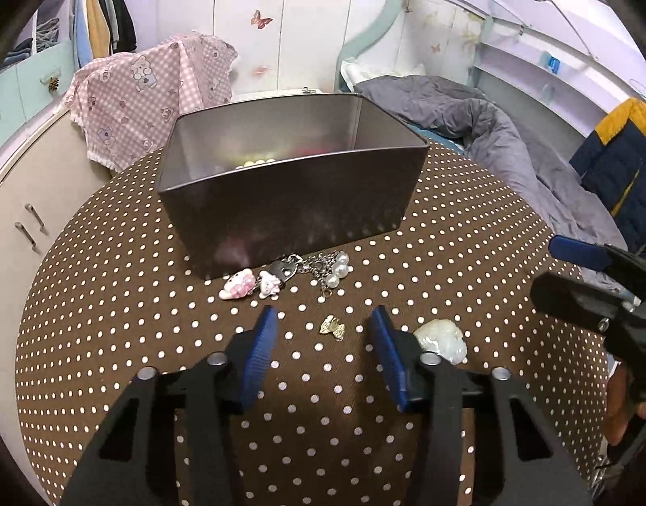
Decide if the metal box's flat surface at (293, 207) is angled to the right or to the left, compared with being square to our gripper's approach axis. to the right
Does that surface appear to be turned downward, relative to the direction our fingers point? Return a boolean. true
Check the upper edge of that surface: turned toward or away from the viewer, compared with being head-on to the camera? toward the viewer
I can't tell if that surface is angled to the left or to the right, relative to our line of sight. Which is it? to the right
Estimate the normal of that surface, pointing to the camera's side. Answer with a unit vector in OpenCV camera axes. [0.37, 0.75, -0.55]
